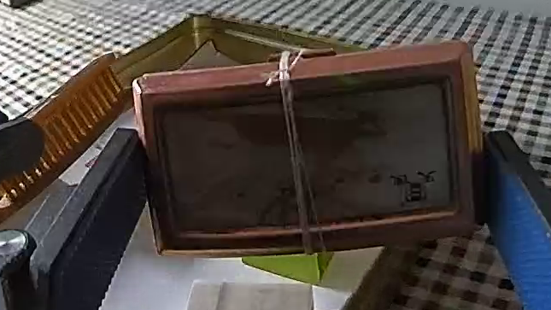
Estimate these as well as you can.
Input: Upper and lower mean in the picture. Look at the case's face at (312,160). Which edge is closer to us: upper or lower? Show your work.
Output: Normal (right, down, forward): x=-0.15, y=0.22, z=-0.96
Result: the upper edge
